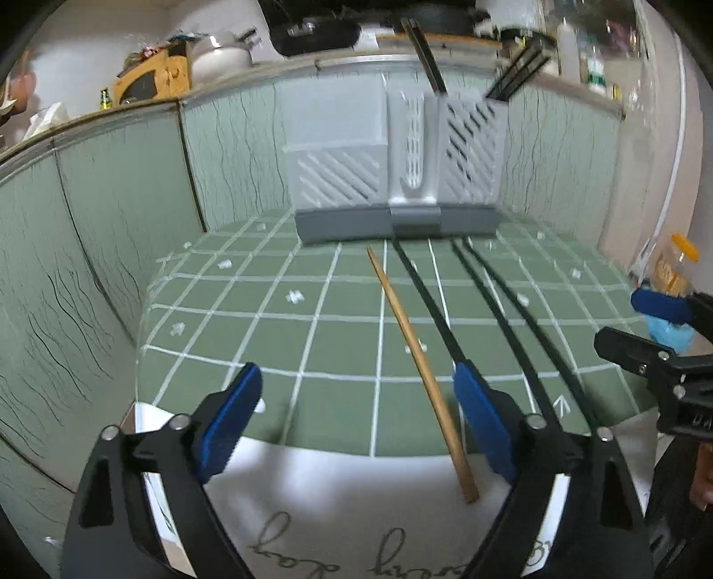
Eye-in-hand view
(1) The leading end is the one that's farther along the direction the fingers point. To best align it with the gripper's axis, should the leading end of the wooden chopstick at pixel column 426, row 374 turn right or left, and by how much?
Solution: turn it 11° right
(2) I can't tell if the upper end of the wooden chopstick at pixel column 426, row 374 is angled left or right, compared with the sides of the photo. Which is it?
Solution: left
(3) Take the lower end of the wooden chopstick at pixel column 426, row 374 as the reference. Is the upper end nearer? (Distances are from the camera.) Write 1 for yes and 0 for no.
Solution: 0
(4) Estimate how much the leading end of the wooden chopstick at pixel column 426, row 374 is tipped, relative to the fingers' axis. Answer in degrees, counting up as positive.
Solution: 23
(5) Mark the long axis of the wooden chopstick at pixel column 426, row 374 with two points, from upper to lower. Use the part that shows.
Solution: column 369, row 247 and column 476, row 500
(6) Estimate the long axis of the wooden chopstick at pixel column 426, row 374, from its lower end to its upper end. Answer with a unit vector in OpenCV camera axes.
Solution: (-0.18, -0.60, 0.78)
